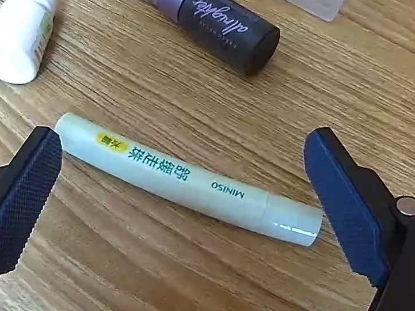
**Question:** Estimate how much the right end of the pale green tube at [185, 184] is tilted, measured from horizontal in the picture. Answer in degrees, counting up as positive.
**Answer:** -22

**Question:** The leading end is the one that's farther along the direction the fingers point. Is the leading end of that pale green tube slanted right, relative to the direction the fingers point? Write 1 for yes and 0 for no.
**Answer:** 0

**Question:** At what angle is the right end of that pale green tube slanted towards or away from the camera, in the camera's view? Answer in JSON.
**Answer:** {"direction": "towards", "degrees": 5}

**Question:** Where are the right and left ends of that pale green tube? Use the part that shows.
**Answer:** [319, 231] and [56, 123]

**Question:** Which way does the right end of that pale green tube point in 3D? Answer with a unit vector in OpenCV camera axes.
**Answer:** (0.93, 0.37, -0.06)

